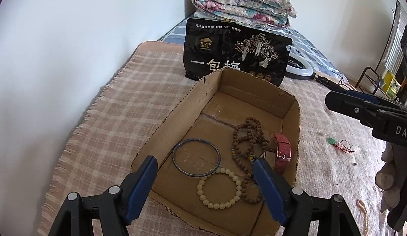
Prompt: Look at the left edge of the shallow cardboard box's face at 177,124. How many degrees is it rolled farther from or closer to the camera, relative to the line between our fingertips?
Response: Closer to the camera by 63 degrees.

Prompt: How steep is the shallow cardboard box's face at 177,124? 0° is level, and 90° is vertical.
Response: 79 degrees.

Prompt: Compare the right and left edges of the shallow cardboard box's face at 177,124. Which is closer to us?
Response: The left edge.

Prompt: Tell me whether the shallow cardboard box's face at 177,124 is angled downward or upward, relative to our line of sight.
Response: Downward.

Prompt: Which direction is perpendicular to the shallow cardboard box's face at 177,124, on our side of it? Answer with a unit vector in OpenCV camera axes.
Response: (0.90, 0.25, -0.37)

